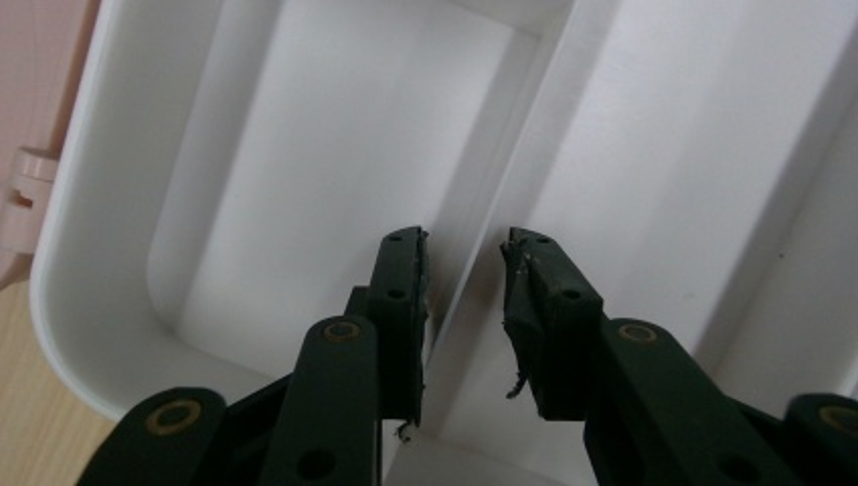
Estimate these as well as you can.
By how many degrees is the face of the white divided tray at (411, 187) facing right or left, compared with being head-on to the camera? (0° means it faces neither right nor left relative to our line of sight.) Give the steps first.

Normal (right, down, forward): x=0.01, y=0.15, z=-0.99
Result: 2° left.

